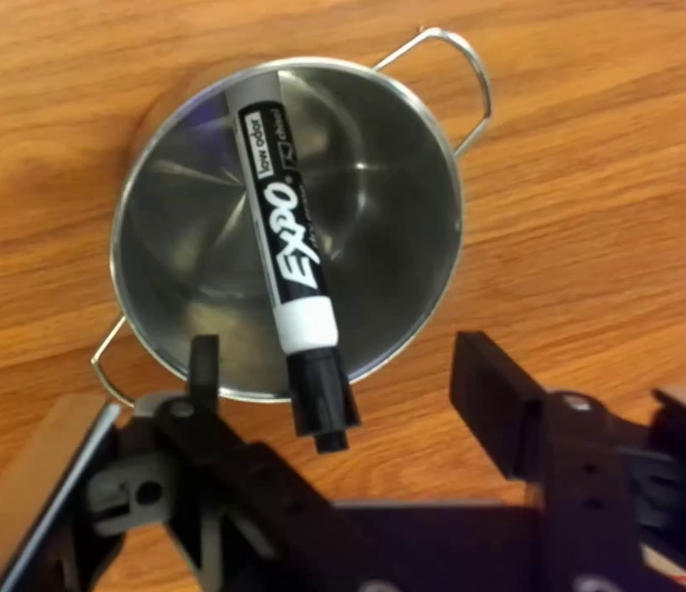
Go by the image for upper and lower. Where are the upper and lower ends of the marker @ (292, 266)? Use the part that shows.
(248, 77) and (334, 451)
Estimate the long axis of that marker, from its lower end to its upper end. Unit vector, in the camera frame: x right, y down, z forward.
[-0.23, -0.94, 0.23]
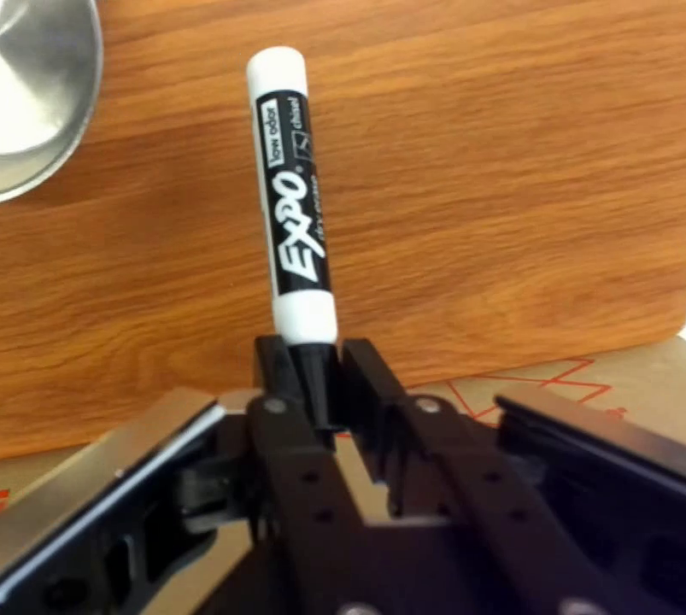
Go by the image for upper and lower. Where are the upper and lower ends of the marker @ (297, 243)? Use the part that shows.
(272, 47) and (320, 429)
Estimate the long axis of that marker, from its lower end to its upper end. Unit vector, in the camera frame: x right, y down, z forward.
[-0.14, -0.97, 0.22]
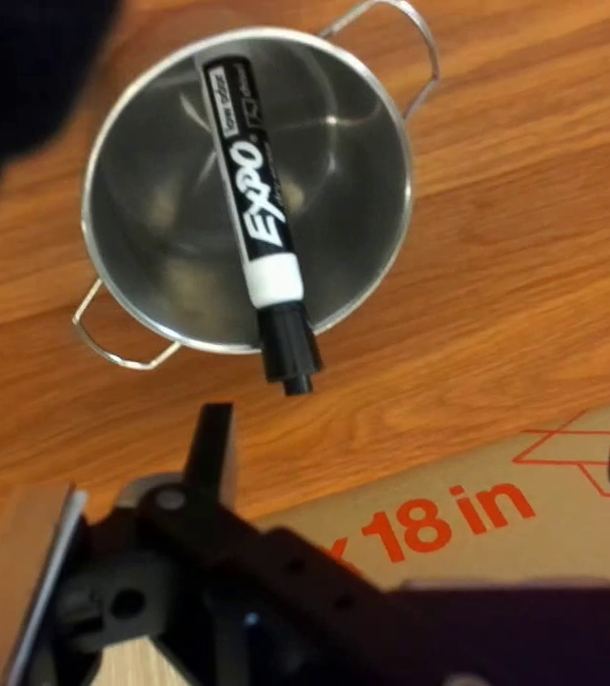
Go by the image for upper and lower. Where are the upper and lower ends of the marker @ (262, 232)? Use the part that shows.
(220, 57) and (301, 394)
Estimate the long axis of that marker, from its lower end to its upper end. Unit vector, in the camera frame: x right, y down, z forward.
[-0.23, -0.97, 0.09]
